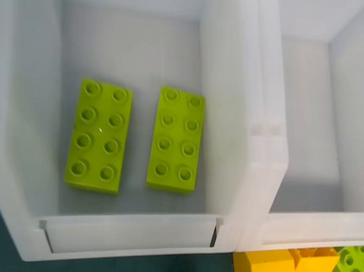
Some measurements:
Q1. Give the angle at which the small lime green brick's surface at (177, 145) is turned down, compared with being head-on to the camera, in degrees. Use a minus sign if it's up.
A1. -18

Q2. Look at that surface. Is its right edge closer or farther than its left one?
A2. Farther

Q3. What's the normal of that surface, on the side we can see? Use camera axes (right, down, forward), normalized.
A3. (0.16, -0.33, -0.93)

